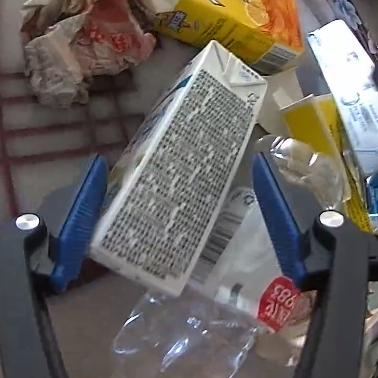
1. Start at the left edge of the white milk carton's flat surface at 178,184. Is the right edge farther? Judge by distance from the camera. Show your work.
Normal (right, down, forward): [0.52, -0.10, -0.85]
Result: Yes
